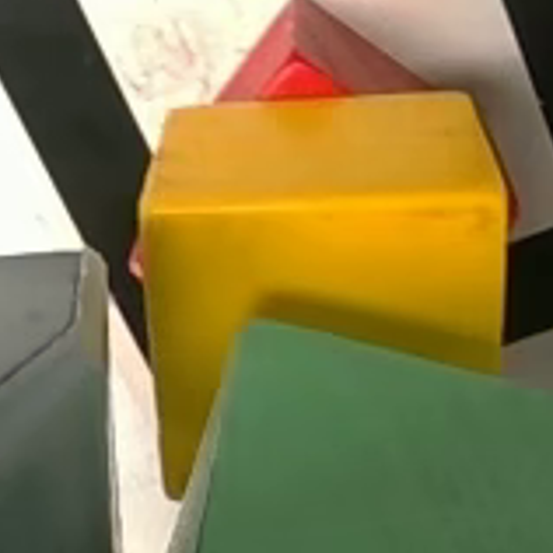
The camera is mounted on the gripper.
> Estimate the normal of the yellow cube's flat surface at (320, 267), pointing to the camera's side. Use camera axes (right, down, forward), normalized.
(-0.02, 0.36, -0.93)
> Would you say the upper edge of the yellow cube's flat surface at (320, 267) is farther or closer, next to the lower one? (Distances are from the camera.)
closer
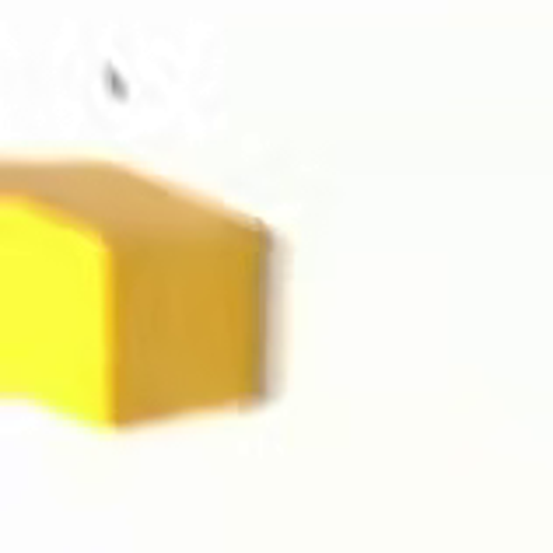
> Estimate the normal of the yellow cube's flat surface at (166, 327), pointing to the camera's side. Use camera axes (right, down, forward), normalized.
(0.75, 0.27, -0.61)
